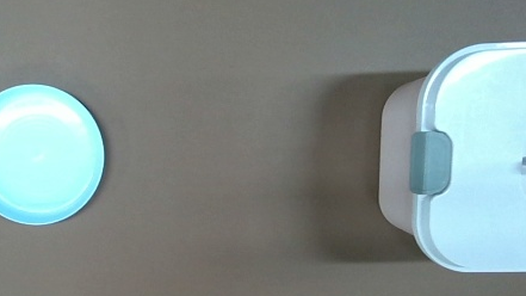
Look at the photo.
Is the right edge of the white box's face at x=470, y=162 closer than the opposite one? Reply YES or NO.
NO
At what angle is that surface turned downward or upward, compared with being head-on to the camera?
5° down
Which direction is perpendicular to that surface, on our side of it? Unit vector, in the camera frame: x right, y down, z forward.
(0.25, 0.02, -0.97)
